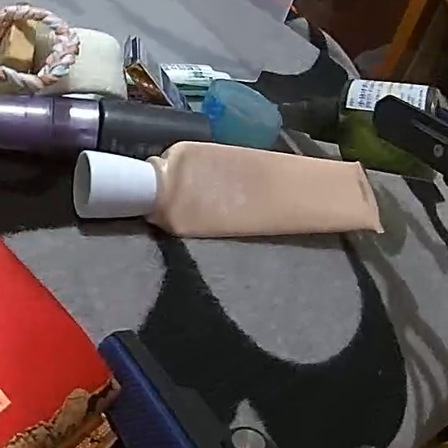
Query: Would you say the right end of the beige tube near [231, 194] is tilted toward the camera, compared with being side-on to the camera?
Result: No
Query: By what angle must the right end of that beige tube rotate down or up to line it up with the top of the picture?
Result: Turn it 3 degrees up
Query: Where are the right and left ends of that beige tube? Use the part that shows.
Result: [385, 203] and [73, 187]
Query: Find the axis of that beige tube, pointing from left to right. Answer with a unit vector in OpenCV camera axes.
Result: (0.83, 0.02, 0.56)
